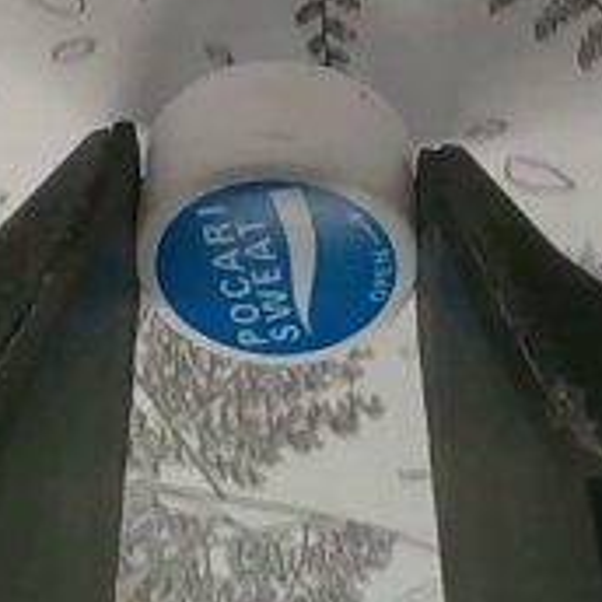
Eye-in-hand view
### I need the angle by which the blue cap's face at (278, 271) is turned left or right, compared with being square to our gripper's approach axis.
Left by 1 degree

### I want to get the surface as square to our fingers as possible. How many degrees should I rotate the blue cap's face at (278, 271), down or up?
Turn it down by 19 degrees

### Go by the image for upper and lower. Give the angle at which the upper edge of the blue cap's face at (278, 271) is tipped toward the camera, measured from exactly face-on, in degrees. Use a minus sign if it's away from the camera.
42

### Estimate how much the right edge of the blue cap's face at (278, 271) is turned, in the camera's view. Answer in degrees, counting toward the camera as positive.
2

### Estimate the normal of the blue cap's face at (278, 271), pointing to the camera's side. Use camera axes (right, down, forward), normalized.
[-0.01, 0.68, -0.73]

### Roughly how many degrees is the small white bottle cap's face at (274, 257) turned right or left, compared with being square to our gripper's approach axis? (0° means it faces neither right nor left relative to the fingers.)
Left by 1 degree

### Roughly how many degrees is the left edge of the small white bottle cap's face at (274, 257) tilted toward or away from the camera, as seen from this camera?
Away from the camera by 2 degrees

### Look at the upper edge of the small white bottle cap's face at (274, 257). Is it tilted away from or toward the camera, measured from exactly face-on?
Toward the camera

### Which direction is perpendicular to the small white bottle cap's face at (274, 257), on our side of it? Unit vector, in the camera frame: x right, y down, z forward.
[-0.01, 0.67, -0.74]

